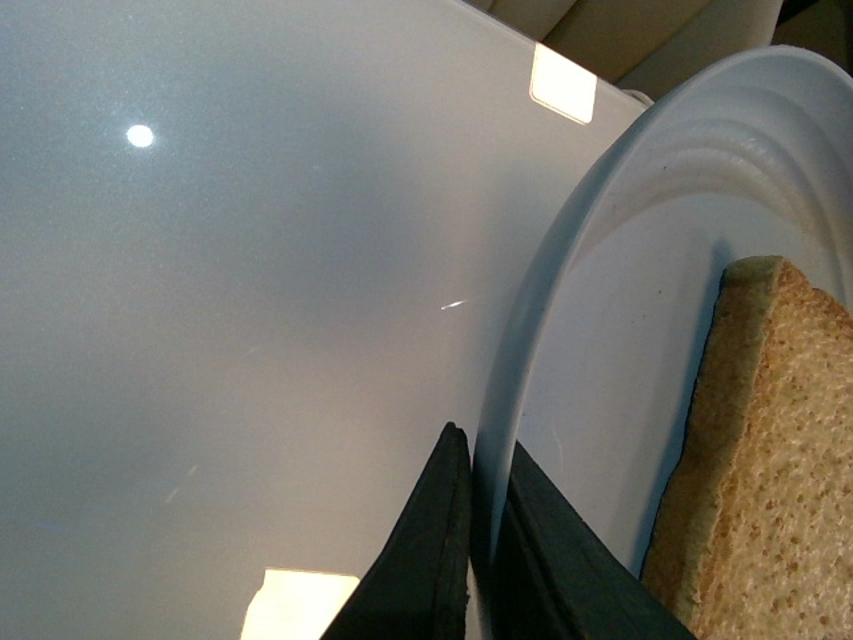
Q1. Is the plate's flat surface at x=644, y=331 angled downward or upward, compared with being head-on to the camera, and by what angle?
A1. 4° down

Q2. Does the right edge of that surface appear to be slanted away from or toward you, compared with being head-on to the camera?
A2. away

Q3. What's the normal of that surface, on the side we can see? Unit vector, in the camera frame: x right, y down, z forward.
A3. x=0.51, y=0.02, z=-0.86

